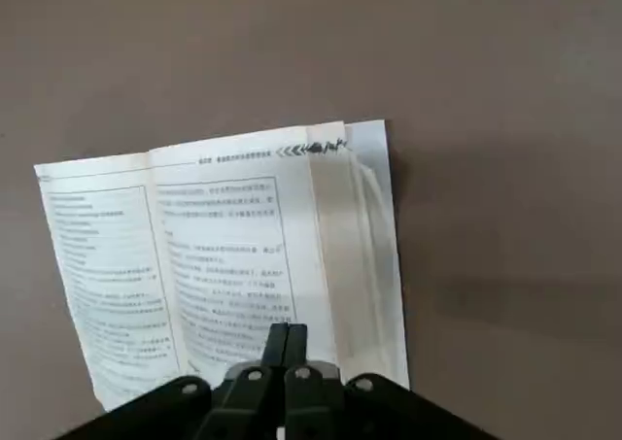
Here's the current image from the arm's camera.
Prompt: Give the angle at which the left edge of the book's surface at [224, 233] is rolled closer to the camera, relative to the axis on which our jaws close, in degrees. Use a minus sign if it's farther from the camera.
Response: -25

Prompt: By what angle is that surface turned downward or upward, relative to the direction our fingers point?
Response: 7° downward.

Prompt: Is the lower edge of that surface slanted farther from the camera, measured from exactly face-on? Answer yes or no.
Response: Yes.

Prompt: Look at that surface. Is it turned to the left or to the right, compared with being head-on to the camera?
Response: To the left.

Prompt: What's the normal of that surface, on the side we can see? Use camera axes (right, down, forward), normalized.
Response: [-0.43, 0.24, -0.87]

